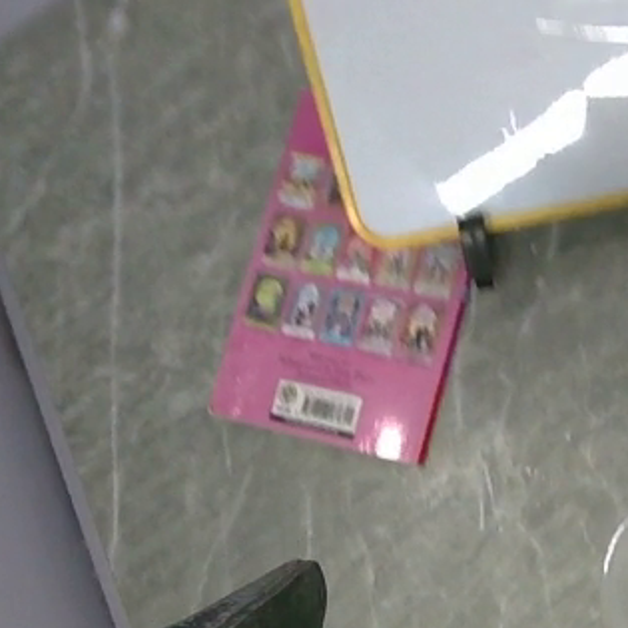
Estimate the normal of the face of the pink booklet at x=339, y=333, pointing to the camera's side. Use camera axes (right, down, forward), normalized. [-0.46, -0.29, -0.84]
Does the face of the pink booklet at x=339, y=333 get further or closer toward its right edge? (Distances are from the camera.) closer
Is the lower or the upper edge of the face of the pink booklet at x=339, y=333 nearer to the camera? lower
